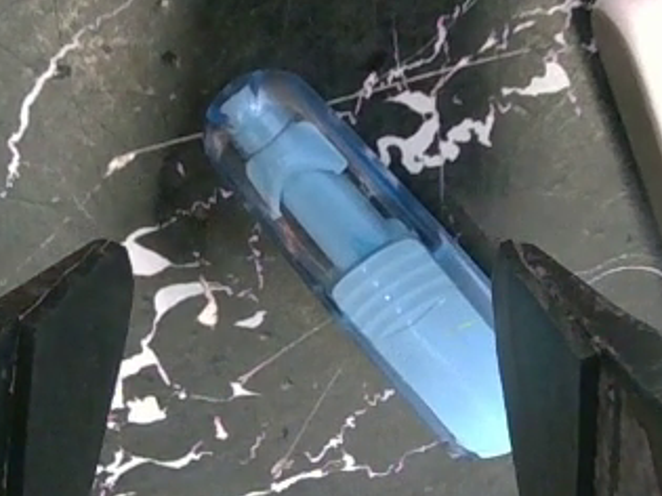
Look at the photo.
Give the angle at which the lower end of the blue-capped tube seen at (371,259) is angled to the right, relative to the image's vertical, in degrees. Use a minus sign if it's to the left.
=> 37
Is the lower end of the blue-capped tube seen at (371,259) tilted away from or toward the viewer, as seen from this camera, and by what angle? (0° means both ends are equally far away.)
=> 16 degrees away from the viewer.
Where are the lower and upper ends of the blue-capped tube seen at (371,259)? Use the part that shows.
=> (513,446) and (235,80)
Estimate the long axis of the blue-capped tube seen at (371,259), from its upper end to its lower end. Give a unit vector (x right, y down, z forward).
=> (0.60, 0.77, 0.23)
